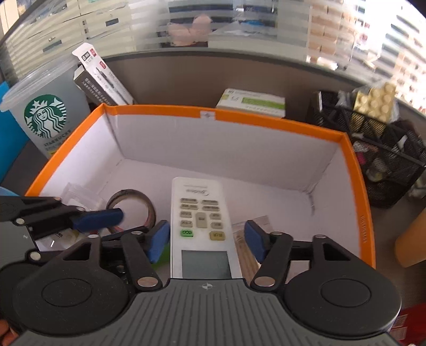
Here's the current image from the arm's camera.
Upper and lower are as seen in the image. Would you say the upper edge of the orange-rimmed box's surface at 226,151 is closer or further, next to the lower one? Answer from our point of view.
Closer

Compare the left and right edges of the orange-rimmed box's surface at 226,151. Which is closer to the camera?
Right

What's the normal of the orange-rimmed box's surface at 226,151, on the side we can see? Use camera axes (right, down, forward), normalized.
(-0.25, 0.75, -0.61)

